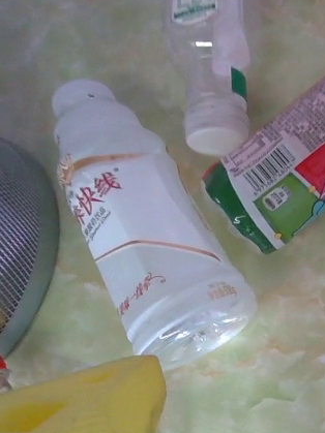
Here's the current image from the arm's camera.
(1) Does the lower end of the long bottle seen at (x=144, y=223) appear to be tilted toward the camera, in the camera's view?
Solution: Yes
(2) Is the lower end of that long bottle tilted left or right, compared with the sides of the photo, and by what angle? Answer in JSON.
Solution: {"direction": "right", "degrees": 25}
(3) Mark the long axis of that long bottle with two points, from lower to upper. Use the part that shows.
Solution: (x=204, y=354) and (x=79, y=80)
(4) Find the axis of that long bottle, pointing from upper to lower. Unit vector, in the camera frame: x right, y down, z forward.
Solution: (0.35, 0.77, -0.53)
